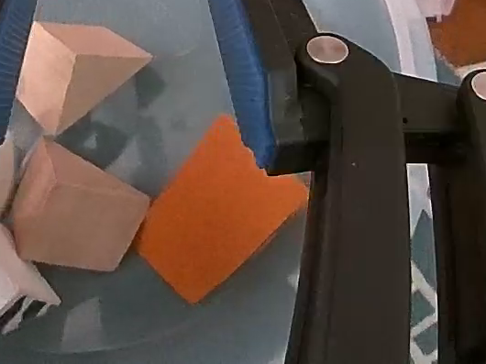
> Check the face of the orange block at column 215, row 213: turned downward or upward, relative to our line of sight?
downward
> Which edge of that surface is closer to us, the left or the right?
the right edge
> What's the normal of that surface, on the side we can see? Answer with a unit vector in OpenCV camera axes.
[-0.51, 0.31, -0.80]
